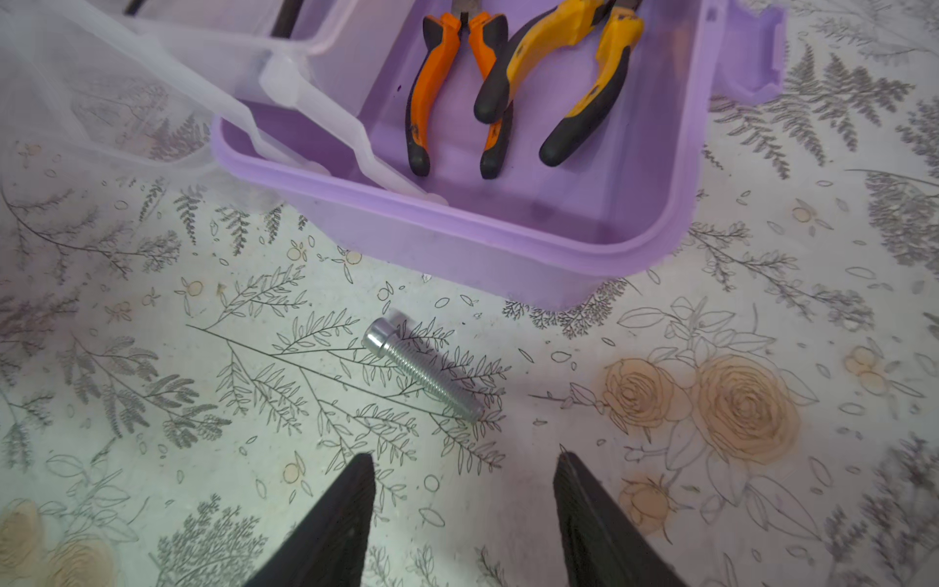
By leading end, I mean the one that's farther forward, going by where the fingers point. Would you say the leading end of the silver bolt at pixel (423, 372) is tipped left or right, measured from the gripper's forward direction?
left
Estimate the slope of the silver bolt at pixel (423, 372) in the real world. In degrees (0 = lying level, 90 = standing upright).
12 degrees
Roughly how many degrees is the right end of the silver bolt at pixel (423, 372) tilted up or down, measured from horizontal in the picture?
down by 39 degrees
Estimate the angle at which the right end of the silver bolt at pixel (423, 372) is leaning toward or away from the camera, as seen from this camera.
toward the camera by 2 degrees
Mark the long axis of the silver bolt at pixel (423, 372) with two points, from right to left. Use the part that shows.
(480, 417) and (368, 327)
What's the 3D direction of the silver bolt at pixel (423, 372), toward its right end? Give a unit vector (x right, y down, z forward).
x=0.81, y=0.58, z=-0.05
